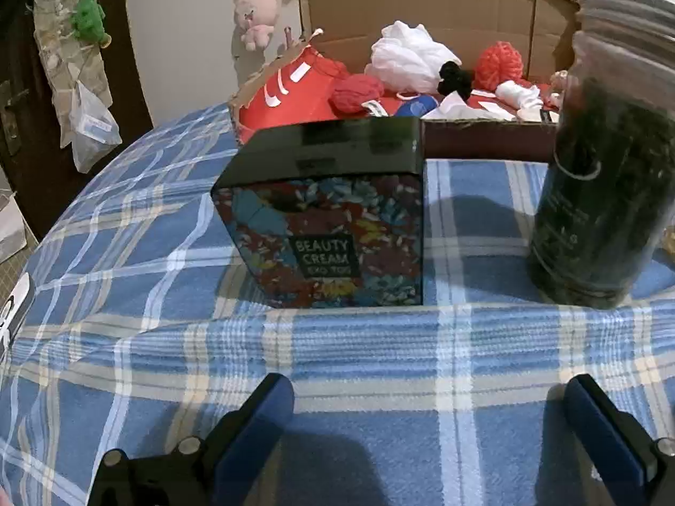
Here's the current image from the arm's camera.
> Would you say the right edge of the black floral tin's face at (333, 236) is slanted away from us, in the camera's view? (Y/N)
N
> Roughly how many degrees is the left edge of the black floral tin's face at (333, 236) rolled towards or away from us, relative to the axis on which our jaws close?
Towards us by 1°
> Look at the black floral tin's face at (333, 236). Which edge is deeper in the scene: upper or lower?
The lower edge
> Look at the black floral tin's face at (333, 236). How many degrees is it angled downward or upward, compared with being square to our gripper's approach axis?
Downward by 36°
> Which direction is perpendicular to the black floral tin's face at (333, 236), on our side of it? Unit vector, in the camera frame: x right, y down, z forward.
x=-0.17, y=0.71, z=-0.68
